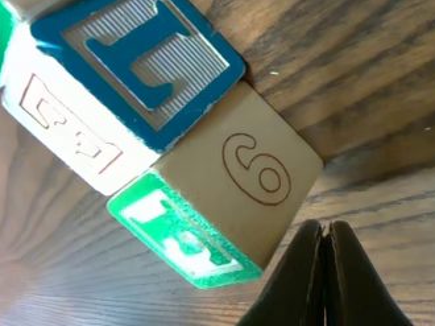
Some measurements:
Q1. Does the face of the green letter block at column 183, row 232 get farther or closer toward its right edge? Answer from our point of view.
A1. Closer.

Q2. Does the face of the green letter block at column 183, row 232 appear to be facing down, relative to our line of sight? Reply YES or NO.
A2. YES

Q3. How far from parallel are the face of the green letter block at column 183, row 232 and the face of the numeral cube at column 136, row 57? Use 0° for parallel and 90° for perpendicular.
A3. 83 degrees.

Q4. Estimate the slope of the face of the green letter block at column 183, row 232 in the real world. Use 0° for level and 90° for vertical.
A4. 3 degrees.

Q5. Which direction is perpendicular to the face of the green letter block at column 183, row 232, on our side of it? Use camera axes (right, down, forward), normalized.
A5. x=-0.51, y=0.66, z=-0.56

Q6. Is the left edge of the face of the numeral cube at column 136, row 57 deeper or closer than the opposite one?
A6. Closer.

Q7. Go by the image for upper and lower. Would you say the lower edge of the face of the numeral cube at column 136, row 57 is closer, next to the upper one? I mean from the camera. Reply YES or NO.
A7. YES

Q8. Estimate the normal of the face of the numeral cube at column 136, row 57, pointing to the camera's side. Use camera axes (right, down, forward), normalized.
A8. x=0.46, y=-0.19, z=-0.86

